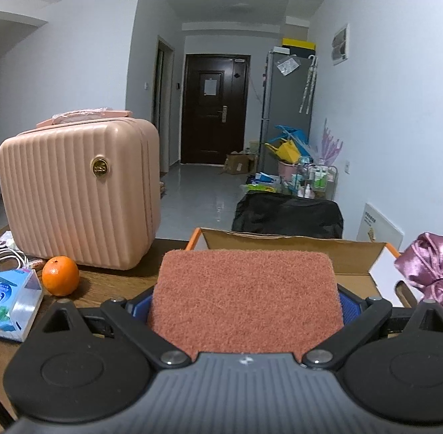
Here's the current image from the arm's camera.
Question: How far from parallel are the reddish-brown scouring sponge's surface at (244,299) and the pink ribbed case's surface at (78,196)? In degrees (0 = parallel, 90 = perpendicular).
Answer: 70°

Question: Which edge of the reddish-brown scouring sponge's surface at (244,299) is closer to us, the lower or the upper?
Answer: lower

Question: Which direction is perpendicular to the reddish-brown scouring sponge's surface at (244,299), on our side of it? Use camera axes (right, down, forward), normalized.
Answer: (-0.04, -0.73, -0.68)

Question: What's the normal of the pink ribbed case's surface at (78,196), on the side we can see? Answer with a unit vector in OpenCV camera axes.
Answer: (-0.04, 0.39, -0.92)

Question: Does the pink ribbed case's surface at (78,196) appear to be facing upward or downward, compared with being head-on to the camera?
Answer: down

